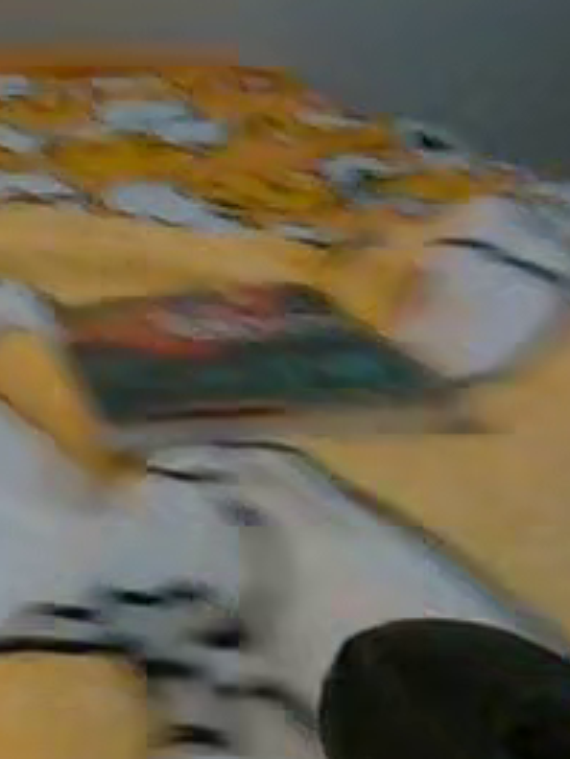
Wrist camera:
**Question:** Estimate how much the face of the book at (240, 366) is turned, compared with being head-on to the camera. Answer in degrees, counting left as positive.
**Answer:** -1

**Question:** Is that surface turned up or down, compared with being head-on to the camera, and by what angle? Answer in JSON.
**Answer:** {"direction": "up", "degrees": 72}

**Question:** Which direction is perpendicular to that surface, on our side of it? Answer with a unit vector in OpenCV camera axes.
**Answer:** x=0.02, y=-0.95, z=-0.32

